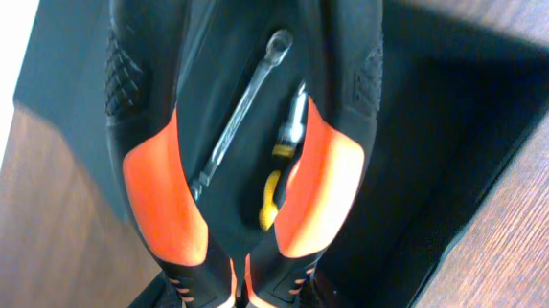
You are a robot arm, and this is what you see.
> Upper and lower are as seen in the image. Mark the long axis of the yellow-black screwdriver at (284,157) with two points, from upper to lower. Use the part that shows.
(305,82) and (263,229)
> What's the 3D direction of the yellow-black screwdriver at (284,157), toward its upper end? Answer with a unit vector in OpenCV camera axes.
[0.27, -0.96, 0.06]
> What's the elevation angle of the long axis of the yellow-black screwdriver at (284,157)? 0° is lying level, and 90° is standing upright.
9°
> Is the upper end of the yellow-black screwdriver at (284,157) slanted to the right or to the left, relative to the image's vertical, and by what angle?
right by 16°
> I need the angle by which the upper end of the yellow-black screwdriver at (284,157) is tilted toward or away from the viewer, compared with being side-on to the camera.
away by 4°
